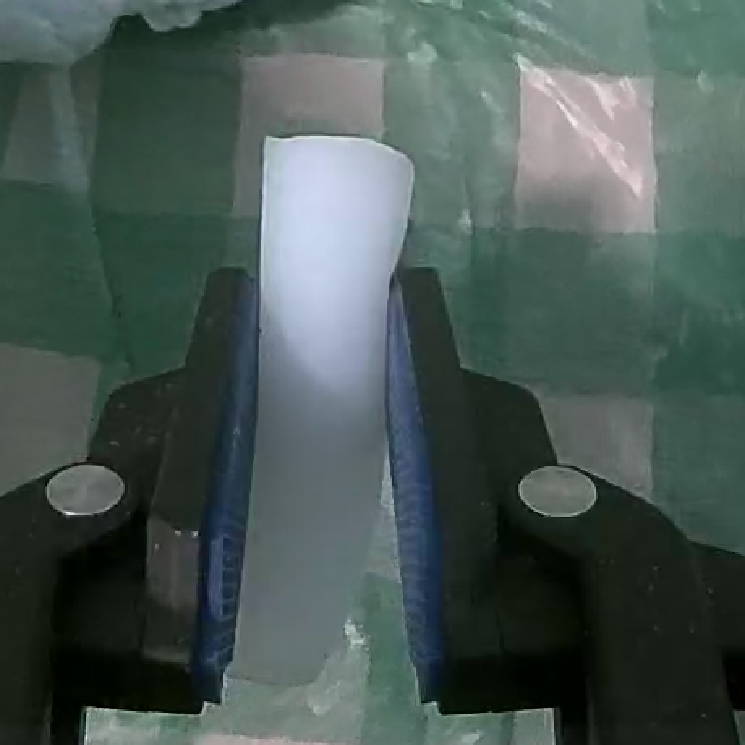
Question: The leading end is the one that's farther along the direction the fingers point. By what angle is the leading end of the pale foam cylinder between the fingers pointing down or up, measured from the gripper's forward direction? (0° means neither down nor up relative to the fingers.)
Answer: Up by 60°.

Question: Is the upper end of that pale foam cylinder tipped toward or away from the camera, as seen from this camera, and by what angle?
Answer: Toward by 6°.

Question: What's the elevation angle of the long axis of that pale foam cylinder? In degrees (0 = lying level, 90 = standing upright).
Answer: 4°.

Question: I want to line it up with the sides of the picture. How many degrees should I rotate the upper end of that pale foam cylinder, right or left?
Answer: Turn it left by 4°.

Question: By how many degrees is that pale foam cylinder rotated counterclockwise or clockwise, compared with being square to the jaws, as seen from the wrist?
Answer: Clockwise by 4°.

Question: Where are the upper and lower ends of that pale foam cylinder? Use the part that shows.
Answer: (336,135) and (300,686)

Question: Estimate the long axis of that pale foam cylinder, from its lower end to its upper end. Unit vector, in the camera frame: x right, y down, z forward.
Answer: x=0.06, y=-1.00, z=-0.05

